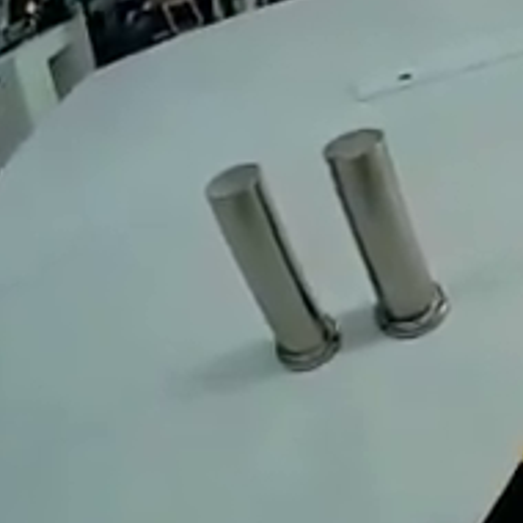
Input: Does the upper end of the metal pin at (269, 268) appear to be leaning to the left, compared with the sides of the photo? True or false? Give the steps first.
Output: Ends: upper (226, 170); lower (321, 362)
Result: True
